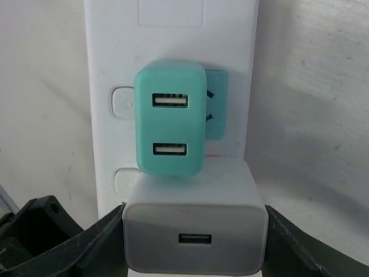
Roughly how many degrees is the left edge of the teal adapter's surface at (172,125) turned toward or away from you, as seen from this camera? away from me by 4°
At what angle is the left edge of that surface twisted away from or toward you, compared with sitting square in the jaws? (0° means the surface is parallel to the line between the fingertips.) toward me by 1°
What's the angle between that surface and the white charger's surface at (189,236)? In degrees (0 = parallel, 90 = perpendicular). 3°
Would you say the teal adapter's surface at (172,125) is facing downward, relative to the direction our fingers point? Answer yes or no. no
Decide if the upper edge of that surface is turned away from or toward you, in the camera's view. toward me
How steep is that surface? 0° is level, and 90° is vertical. 42°
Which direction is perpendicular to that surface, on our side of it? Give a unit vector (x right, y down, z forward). (-0.03, 0.20, -0.98)
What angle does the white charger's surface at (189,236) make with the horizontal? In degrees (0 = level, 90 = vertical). 41°
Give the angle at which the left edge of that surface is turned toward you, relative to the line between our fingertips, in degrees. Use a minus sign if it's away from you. -1
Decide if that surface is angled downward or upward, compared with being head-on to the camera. downward
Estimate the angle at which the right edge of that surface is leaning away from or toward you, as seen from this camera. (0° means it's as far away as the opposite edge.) toward me by 3°
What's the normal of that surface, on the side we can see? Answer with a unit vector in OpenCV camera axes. (-0.06, 0.16, -0.98)
